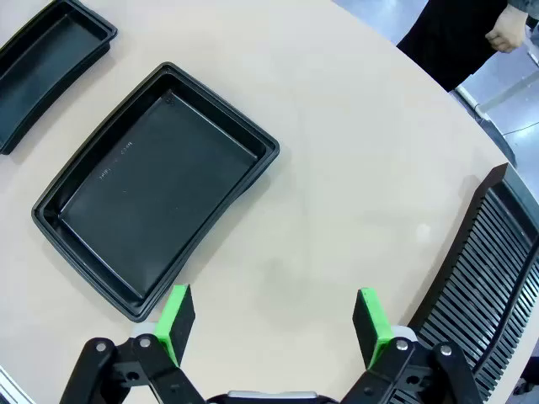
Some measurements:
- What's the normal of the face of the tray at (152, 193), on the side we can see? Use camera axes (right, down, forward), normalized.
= [0.16, -0.18, -0.97]
